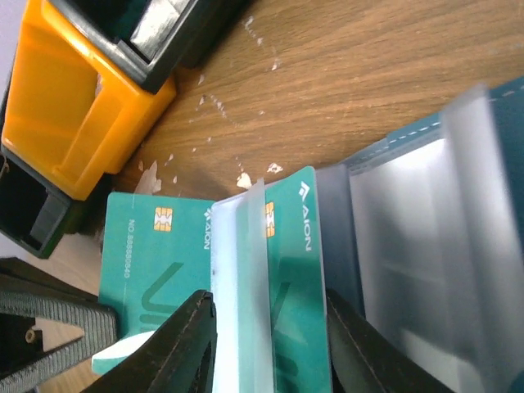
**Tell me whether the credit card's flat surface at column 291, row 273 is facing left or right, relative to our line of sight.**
Left

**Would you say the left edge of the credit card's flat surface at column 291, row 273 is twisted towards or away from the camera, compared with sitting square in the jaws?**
Away

